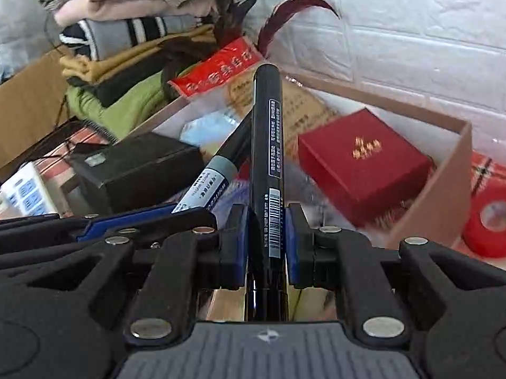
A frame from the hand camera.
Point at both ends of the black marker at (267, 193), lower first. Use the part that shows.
(268, 321) and (266, 64)
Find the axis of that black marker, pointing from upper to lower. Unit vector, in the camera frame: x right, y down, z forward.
(-0.01, 0.84, -0.55)
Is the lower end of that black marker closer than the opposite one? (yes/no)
Yes
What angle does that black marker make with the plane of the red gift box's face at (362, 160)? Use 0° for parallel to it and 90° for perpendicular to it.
6 degrees
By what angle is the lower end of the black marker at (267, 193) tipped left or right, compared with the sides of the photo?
1 degree right
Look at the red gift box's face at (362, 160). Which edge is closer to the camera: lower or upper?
The lower edge
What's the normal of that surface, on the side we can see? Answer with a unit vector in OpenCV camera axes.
(-0.14, -0.63, -0.76)
